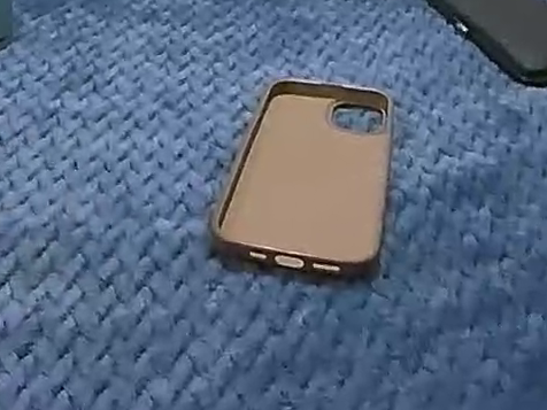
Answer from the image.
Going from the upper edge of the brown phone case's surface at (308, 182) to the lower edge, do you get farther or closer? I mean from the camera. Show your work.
Normal (right, down, forward): [0.07, -0.76, -0.64]
Result: Closer
